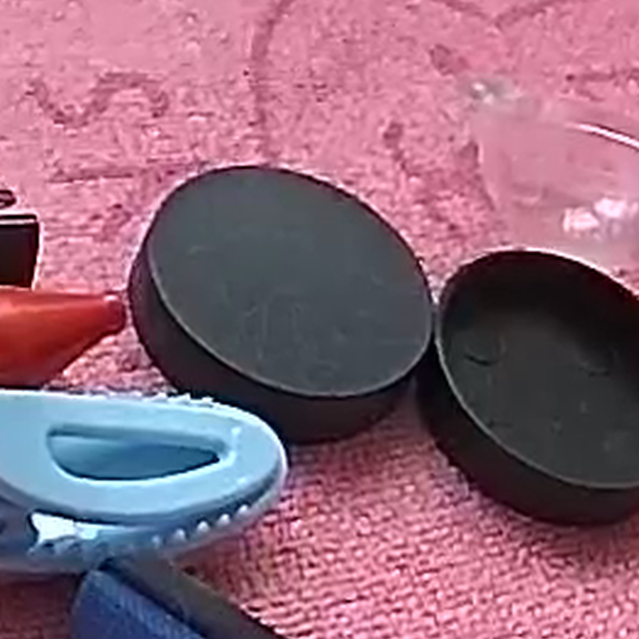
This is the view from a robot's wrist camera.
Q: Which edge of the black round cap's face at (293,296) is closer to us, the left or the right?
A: The left edge
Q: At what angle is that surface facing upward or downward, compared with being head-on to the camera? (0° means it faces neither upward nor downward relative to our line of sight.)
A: 44 degrees upward
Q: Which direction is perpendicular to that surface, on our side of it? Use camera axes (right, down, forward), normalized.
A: x=0.33, y=-0.64, z=-0.69
